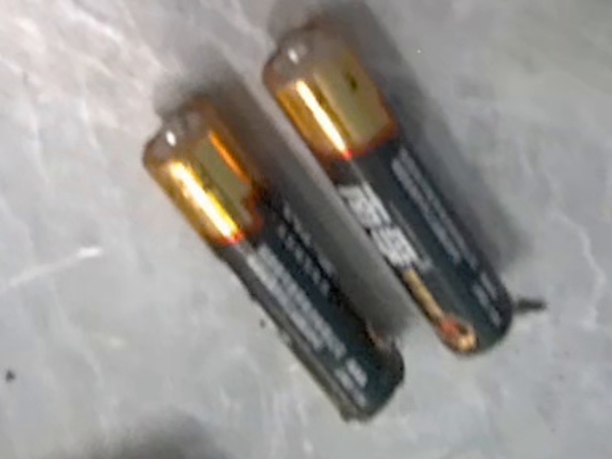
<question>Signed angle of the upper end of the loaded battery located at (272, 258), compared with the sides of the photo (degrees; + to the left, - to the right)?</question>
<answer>38</answer>
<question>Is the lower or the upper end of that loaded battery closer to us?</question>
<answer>Upper.</answer>
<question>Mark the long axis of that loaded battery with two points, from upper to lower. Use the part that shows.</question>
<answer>(165, 120) and (384, 403)</answer>
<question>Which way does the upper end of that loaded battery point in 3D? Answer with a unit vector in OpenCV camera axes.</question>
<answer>[-0.55, -0.67, -0.50]</answer>
